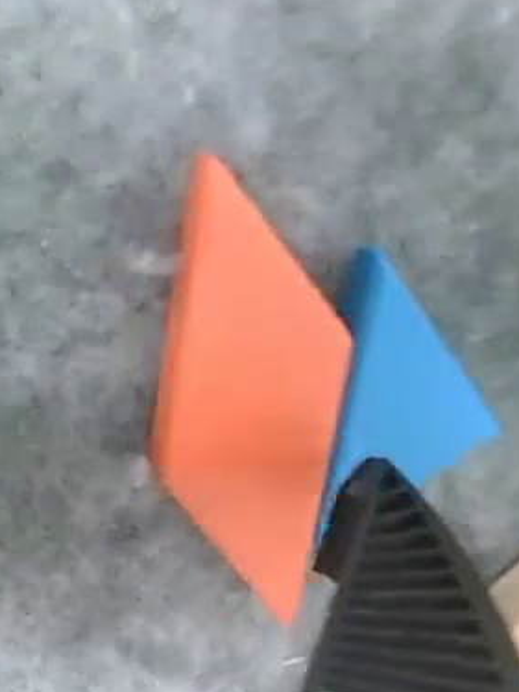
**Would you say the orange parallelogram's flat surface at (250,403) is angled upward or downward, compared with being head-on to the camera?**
Down

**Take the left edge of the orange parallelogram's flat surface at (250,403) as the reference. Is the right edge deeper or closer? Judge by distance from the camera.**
Deeper

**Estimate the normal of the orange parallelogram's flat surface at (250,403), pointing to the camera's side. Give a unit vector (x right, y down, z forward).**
(0.29, 0.28, -0.91)

